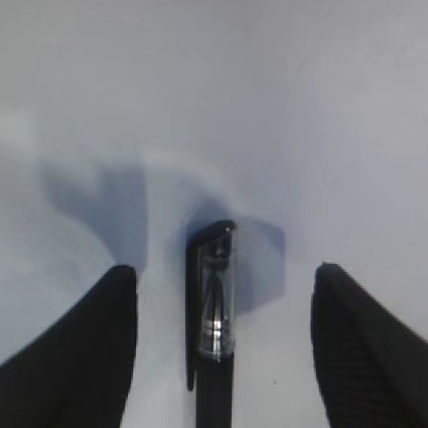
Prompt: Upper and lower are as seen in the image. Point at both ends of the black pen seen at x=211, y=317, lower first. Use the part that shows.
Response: x=213, y=427 and x=210, y=221

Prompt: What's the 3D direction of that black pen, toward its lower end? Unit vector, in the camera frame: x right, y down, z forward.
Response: x=0.01, y=0.95, z=0.32

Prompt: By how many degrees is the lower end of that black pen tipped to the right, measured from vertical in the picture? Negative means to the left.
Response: 1

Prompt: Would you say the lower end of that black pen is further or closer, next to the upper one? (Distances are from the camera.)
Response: Further.

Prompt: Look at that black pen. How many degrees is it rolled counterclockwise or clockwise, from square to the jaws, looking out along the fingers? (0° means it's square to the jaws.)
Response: CCW by 1°.

